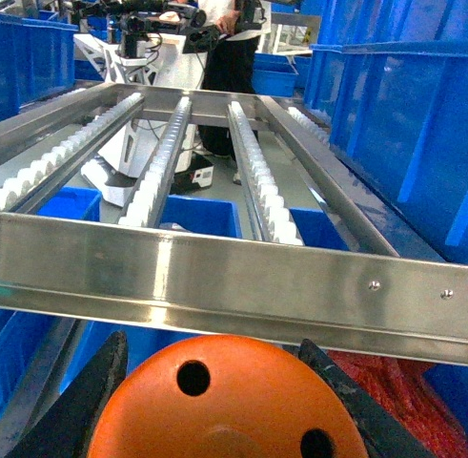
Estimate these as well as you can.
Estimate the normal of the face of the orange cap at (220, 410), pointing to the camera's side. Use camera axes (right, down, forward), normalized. (0.11, -0.60, -0.79)
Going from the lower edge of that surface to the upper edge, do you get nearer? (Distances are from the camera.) no
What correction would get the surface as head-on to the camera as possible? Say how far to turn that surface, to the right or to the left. turn it to the left by 5 degrees
